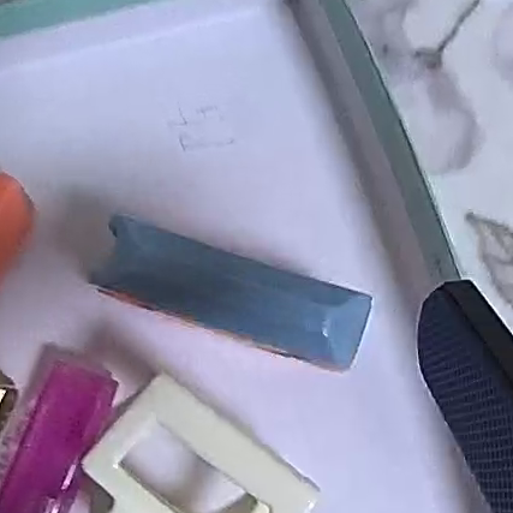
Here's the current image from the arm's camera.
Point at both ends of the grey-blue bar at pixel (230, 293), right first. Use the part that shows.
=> (363, 338) and (99, 245)
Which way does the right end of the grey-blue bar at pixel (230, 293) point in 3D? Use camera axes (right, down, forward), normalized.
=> x=0.94, y=0.34, z=0.06
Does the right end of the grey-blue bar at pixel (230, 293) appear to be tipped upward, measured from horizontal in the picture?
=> No.
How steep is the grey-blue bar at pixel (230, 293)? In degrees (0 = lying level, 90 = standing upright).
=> 2°.
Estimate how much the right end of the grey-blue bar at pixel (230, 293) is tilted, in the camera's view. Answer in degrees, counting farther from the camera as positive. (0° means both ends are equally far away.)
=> 3
